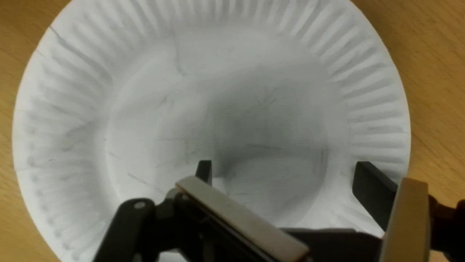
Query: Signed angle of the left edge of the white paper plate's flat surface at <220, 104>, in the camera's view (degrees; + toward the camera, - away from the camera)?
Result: -3
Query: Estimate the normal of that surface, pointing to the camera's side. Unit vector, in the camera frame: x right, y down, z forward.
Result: [-0.01, 0.19, -0.98]
